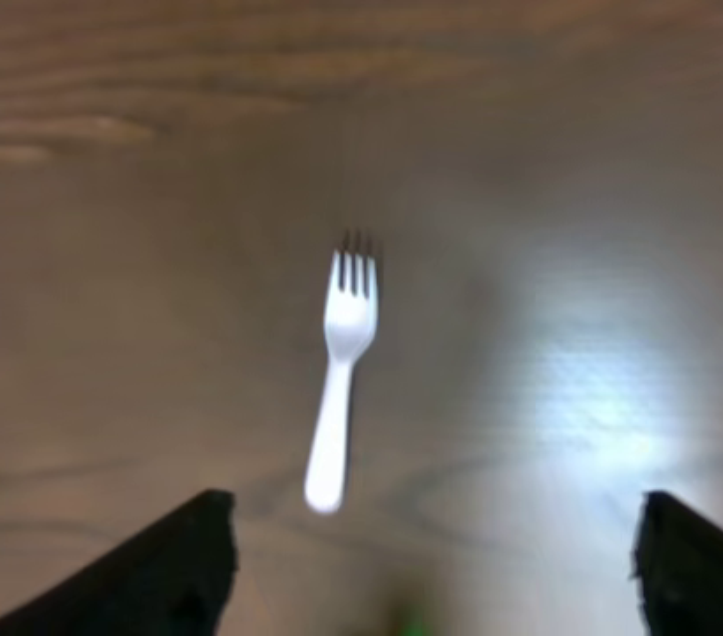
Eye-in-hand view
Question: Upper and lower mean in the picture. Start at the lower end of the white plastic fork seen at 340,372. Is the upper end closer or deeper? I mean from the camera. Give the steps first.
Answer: Ends: upper 362,238; lower 317,512
Axis, lower to upper (right, down, forward): x=0.15, y=-0.88, z=-0.44
Result: Closer

